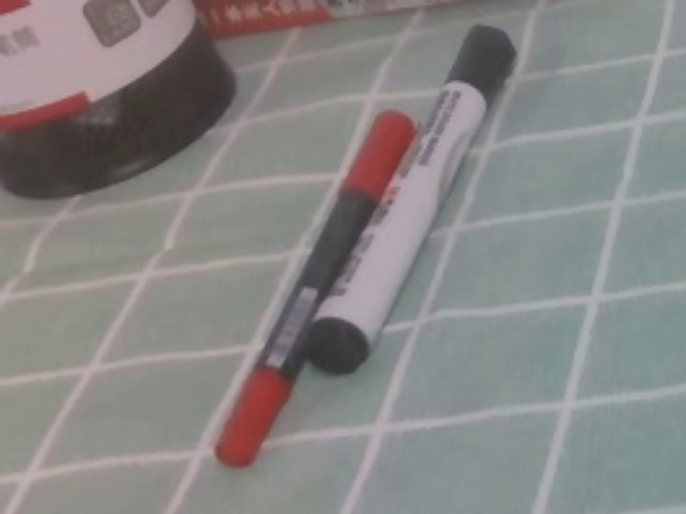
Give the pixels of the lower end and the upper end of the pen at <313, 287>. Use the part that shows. <226, 465> and <398, 112>
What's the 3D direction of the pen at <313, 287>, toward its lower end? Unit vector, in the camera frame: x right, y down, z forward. x=-0.32, y=0.70, z=-0.63
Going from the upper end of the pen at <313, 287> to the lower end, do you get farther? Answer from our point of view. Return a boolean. False
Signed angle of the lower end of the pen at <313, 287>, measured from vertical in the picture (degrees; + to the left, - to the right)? 26
